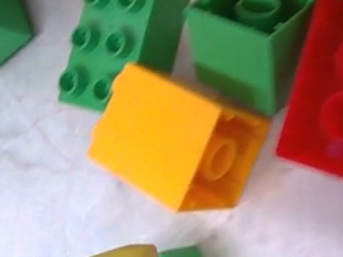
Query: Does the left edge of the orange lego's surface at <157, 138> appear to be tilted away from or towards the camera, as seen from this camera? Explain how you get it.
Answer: Normal (right, down, forward): [-0.59, -0.10, -0.80]
Result: away
